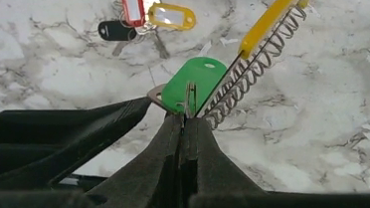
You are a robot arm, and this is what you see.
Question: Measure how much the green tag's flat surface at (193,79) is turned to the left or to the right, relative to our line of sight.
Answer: 7° left

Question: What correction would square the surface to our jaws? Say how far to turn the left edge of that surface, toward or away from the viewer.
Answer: turn it 4° toward the viewer

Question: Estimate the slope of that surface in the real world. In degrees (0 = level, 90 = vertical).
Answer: 74°

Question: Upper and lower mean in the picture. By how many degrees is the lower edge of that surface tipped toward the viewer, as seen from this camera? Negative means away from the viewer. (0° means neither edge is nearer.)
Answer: 51

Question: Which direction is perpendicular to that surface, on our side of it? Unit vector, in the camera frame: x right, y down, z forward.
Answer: [-0.10, -0.73, -0.68]

